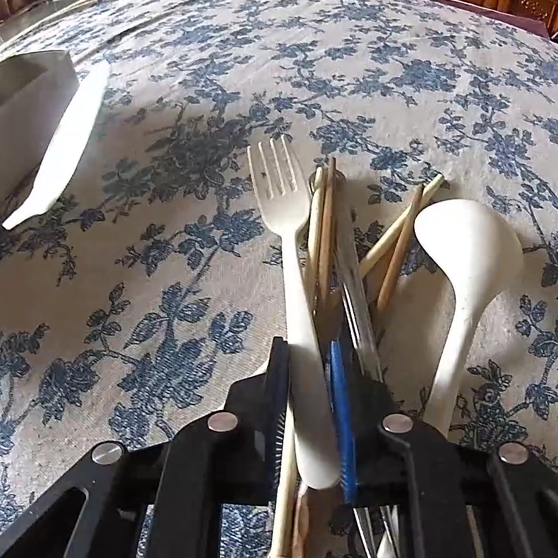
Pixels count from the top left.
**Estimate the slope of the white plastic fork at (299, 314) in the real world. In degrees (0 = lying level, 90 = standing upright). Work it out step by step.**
Ends: lower (323, 488); upper (277, 139)
Axis, upper to lower (right, down, forward): x=0.07, y=0.76, z=-0.64
Up: x=-0.05, y=-0.53, z=-0.84
Result: 7 deg.

